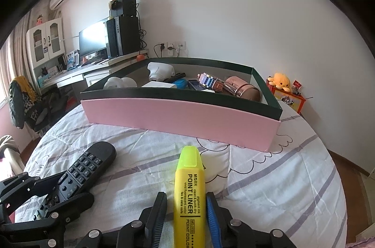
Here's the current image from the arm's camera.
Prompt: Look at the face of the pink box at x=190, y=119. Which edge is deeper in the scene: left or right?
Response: left

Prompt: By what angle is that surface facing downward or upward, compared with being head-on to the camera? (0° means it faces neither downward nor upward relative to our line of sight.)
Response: down by 31°

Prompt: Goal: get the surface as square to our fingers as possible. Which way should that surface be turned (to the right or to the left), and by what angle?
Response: turn it right by 18°

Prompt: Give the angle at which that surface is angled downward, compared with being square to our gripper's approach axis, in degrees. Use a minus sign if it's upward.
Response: 33

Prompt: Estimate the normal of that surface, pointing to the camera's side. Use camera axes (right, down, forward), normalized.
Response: [-0.25, 0.53, -0.81]

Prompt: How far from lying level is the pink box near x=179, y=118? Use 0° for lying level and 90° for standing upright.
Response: 2°

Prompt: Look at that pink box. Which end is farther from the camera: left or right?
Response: left

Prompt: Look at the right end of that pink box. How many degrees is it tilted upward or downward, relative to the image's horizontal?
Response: down by 9°

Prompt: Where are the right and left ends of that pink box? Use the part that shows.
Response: x=277, y=139 and x=80, y=110

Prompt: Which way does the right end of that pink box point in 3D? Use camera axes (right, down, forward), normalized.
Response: [0.97, 0.17, -0.19]

